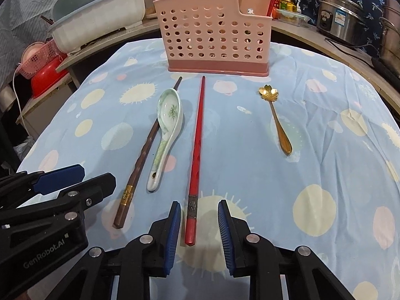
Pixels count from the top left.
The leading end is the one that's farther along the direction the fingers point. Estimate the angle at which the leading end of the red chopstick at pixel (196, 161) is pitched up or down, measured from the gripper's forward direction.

up by 41 degrees

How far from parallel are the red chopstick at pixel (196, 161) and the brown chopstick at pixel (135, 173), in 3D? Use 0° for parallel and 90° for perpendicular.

6 degrees

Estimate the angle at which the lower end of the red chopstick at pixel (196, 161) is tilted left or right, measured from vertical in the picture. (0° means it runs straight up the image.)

left by 5 degrees

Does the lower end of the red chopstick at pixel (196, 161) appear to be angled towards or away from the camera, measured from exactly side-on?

towards

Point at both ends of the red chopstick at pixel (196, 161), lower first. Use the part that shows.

(189, 246) and (203, 76)

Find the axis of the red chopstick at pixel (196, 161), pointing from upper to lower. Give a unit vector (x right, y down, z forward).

(-0.06, 0.77, -0.63)

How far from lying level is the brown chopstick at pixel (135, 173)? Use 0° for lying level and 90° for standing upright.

1 degree

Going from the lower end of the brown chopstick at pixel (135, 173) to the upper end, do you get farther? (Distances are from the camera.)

yes

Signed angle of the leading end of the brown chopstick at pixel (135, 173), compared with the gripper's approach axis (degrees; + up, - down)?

41

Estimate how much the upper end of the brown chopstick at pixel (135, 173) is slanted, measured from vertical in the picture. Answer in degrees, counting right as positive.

21

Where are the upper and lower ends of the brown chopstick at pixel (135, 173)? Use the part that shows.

(159, 119) and (117, 228)

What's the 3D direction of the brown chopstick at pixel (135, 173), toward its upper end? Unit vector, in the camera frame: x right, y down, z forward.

(0.16, -0.77, 0.62)

